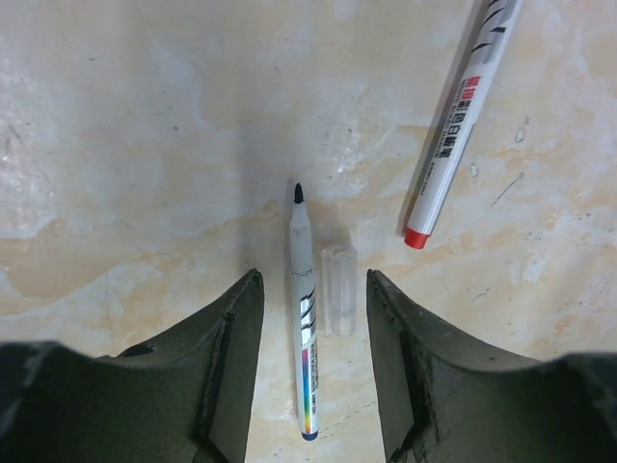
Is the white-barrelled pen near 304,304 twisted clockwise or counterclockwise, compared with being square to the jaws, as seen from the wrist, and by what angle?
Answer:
1° CCW
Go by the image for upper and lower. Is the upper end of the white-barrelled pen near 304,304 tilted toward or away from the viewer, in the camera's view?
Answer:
toward
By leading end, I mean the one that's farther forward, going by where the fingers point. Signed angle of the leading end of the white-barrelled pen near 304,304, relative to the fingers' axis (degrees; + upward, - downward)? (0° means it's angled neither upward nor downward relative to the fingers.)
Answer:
64
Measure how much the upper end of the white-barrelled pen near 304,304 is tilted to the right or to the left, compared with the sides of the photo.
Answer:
3° left
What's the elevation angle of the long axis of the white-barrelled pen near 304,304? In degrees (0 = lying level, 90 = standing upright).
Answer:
2°
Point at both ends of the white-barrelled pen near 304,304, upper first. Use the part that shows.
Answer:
298,183 and 310,440
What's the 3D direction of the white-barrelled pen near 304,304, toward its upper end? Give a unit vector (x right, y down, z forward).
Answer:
x=-0.03, y=-0.91, z=-0.40
